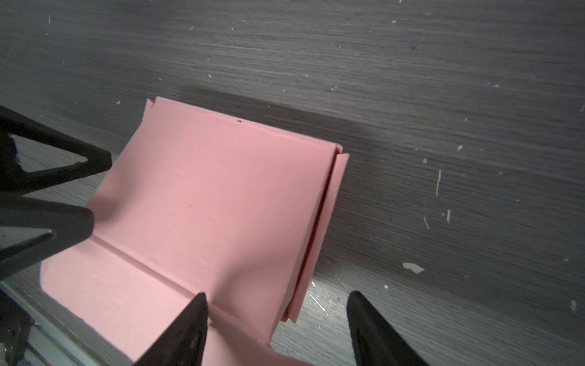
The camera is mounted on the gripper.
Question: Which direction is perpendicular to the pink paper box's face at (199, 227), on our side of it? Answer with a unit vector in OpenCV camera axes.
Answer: [-0.11, -0.38, -0.92]

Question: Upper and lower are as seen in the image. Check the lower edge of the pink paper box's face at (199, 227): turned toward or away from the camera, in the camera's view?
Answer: toward

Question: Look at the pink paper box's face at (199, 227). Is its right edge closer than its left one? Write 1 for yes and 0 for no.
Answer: 1

